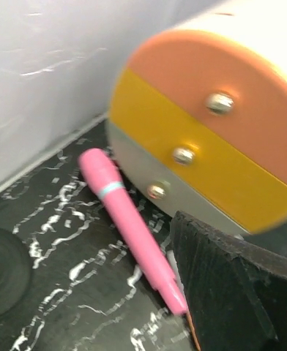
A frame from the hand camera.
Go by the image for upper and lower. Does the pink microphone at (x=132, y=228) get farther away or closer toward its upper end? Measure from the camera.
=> farther away
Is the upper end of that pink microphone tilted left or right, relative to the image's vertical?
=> left
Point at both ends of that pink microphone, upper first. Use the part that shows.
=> (x=87, y=150) and (x=182, y=314)
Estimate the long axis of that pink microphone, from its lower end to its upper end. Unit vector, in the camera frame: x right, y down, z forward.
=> (-0.51, -0.82, 0.27)
